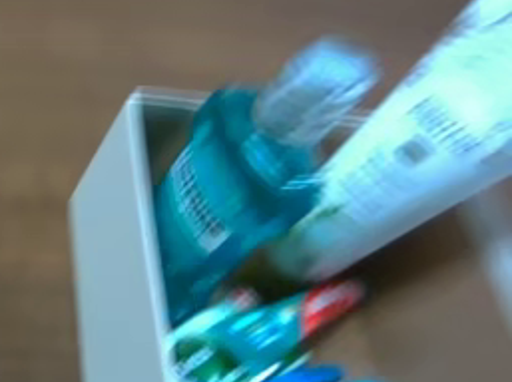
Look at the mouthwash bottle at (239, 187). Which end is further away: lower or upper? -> Lower
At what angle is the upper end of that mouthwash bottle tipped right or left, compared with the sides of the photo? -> 34° right
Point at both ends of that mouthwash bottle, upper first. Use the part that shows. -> (339, 40) and (154, 312)
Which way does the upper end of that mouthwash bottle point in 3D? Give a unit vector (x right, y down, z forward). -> [0.43, -0.71, -0.57]
